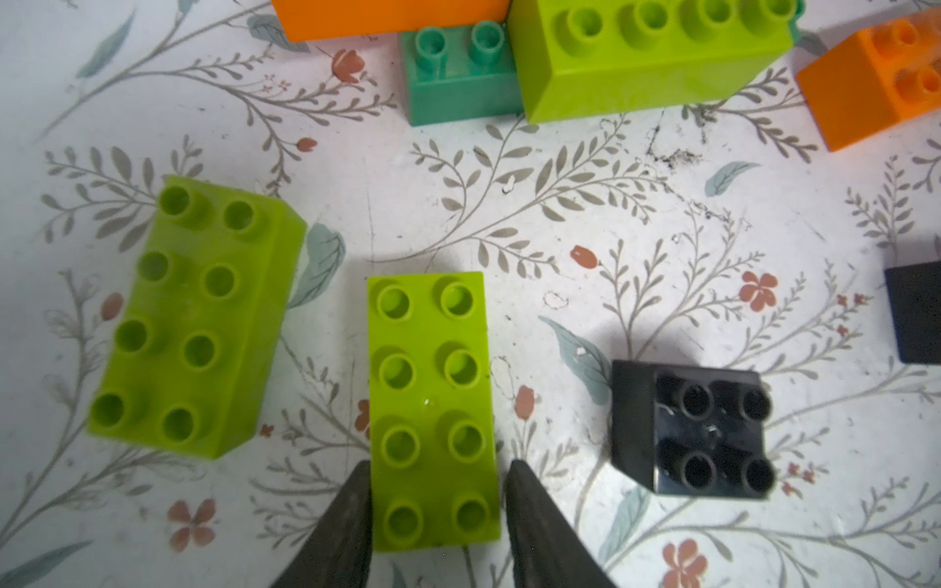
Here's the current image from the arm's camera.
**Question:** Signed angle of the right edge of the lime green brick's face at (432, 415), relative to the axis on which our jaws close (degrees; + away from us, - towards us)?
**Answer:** 3

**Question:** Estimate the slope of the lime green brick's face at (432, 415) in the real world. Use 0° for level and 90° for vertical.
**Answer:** 1°

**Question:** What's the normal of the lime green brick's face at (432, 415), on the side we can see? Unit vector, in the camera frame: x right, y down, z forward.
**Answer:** x=0.12, y=-0.13, z=-0.98

